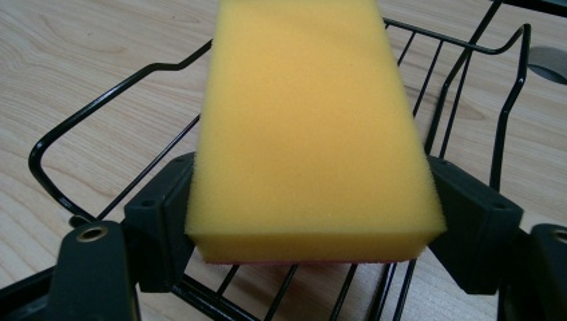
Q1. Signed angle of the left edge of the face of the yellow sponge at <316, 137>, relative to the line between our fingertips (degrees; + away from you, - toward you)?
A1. -1

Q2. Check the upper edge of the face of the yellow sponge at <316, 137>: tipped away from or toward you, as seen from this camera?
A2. away from me

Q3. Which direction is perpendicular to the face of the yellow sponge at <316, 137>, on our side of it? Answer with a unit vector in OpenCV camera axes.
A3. [0.03, -0.48, -0.88]

